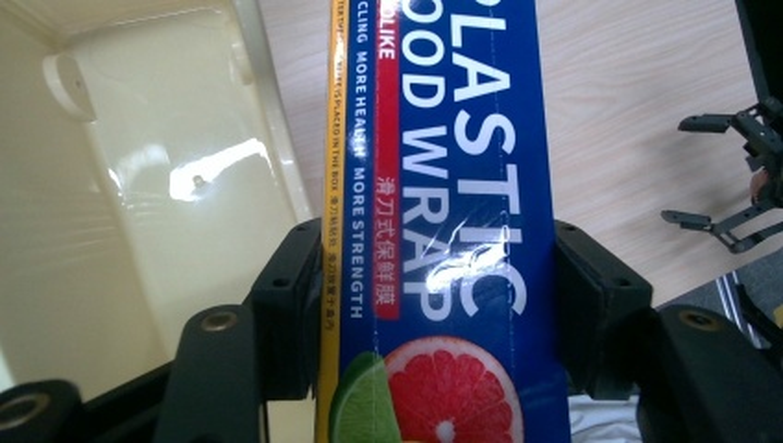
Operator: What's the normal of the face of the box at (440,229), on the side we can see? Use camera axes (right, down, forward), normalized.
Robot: x=0.09, y=-0.24, z=-0.97
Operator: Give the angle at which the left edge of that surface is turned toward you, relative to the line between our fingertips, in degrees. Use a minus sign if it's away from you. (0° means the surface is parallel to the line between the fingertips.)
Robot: 5
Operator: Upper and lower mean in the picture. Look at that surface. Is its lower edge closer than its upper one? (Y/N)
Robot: Y
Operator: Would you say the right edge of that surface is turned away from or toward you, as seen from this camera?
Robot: Away
